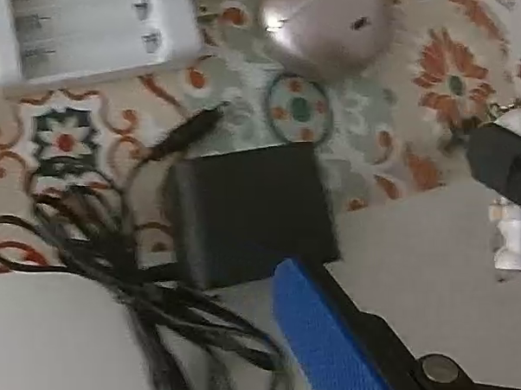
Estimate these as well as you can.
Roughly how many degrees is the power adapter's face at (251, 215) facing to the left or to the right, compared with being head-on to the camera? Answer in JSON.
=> {"direction": "right", "degrees": 18}
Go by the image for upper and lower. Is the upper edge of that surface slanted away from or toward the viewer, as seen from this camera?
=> Away.
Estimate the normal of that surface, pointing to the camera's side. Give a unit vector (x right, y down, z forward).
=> x=0.32, y=-0.21, z=-0.92
